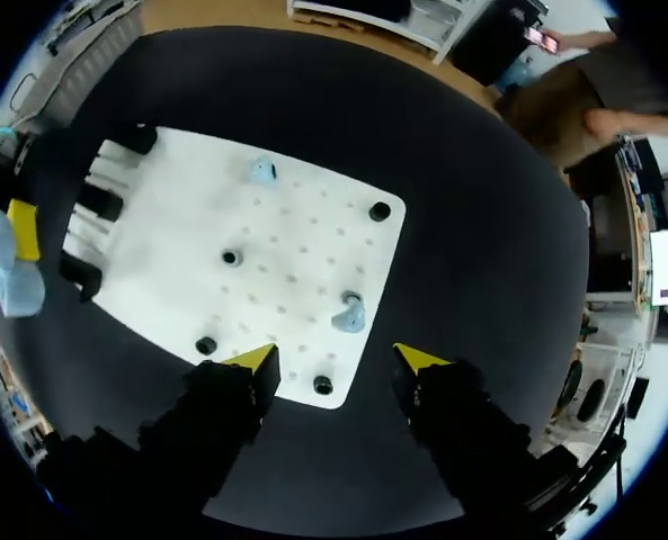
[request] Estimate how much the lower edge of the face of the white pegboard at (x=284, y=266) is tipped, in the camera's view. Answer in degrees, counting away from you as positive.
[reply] -4
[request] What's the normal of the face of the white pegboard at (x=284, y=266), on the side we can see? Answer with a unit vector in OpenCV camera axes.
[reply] x=0.14, y=-0.05, z=-0.99
